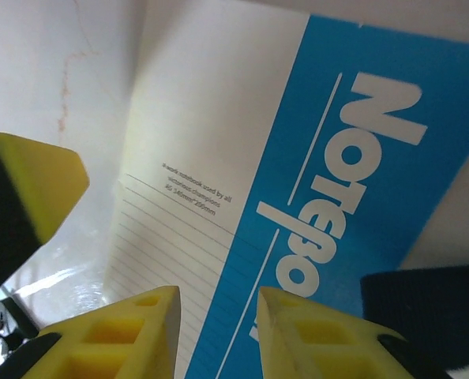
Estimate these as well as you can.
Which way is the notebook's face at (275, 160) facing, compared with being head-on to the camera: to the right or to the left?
Left

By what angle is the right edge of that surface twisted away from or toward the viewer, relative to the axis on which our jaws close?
Toward by 32 degrees

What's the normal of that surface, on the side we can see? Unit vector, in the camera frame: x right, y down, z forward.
x=-0.49, y=0.19, z=-0.85

